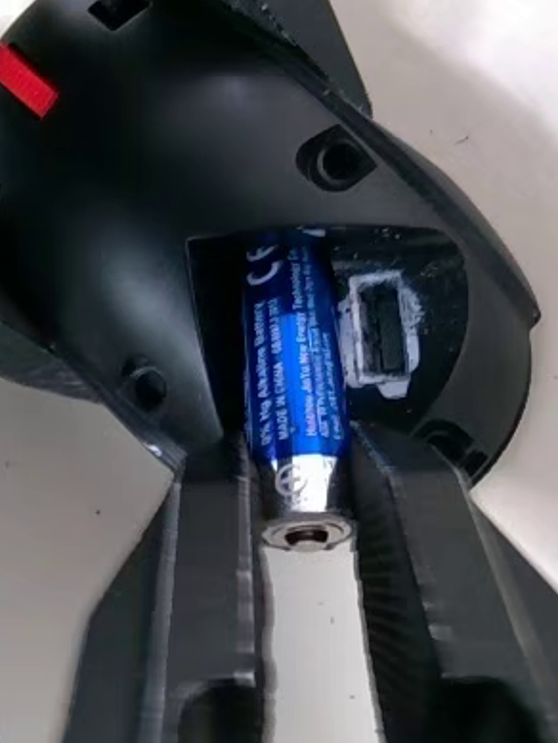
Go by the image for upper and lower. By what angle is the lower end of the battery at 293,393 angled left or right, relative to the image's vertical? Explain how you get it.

Ends: lower 307,550; upper 280,235
Result: 5 degrees right

